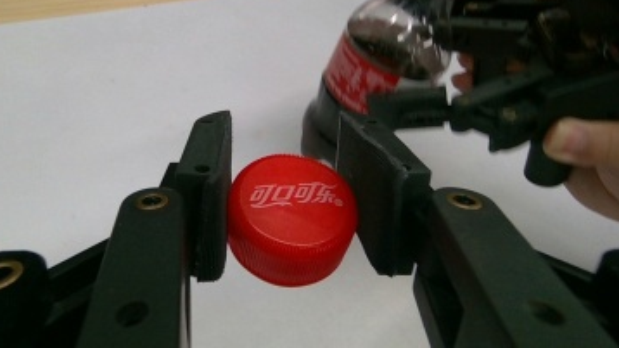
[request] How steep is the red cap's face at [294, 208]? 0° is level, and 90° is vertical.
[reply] 8°
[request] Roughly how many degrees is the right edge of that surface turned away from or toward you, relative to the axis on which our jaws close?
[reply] 7° away
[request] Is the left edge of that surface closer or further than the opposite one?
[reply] closer
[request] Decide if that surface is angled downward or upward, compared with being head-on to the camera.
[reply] up
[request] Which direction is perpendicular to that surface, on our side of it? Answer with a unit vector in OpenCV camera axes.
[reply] [0.21, -0.65, -0.73]
